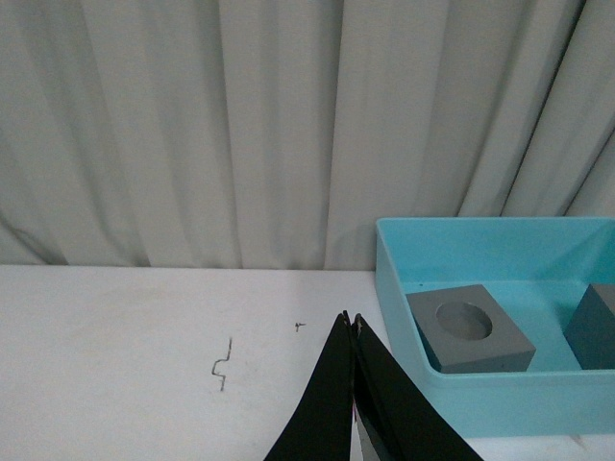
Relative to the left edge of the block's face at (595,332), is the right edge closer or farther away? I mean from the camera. closer
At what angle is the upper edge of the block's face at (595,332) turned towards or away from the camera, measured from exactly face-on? 0 degrees
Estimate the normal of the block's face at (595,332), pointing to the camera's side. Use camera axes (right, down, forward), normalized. [-0.99, -0.05, 0.11]
